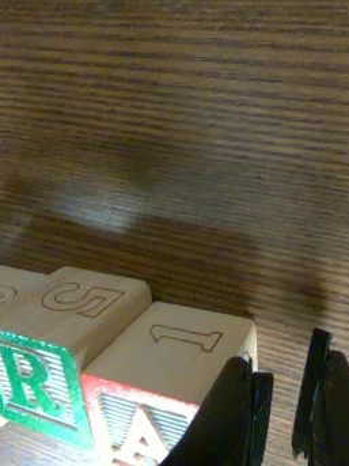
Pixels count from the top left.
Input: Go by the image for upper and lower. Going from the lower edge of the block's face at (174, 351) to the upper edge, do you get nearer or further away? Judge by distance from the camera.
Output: Further away.
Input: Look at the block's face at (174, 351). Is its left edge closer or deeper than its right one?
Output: Deeper.
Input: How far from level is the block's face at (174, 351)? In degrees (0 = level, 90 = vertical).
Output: 87°.
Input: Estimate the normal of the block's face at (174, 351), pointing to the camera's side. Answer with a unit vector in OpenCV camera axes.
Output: (-0.09, -0.89, -0.44)
